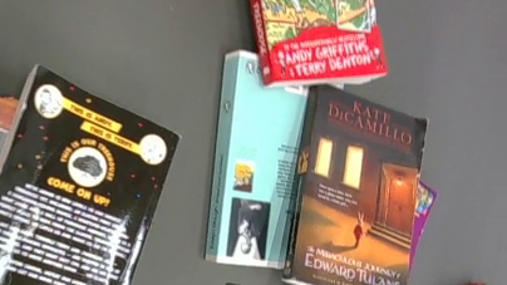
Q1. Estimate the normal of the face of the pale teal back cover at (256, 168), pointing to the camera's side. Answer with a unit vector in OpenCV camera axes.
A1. [0.59, -0.12, -0.80]

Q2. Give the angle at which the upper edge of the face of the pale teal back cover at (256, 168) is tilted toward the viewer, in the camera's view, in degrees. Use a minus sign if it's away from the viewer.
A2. -5

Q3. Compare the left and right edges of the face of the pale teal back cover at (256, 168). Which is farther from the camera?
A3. Right.

